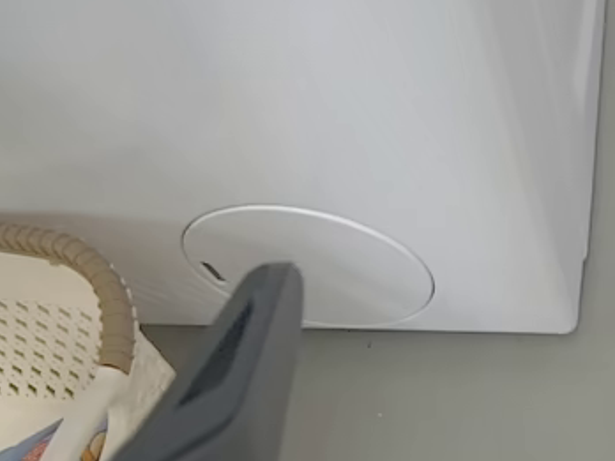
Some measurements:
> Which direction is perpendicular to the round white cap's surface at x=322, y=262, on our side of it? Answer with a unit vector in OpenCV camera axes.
[-0.20, 0.86, -0.46]
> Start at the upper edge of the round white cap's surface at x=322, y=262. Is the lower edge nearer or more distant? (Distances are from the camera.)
more distant
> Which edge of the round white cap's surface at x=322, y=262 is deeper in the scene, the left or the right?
the left edge
